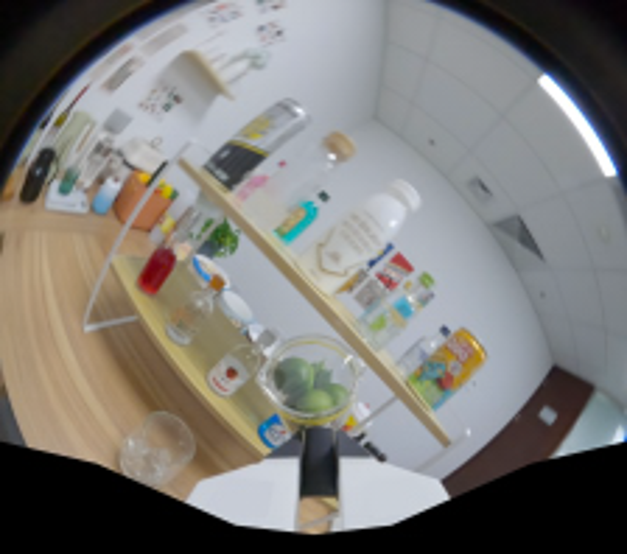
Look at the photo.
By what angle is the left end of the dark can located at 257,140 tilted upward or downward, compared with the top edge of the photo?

40° downward.

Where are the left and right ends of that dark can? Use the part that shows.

218,177 and 301,107

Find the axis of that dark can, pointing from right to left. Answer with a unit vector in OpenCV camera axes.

x=-0.72, y=0.69, z=0.08

